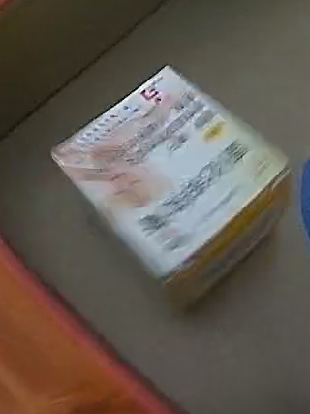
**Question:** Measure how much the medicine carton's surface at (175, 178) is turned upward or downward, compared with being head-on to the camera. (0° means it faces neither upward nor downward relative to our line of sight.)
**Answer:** Up by 25°.

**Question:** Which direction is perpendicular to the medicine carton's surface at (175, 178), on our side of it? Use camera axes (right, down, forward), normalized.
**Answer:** [-0.10, -0.38, -0.92]

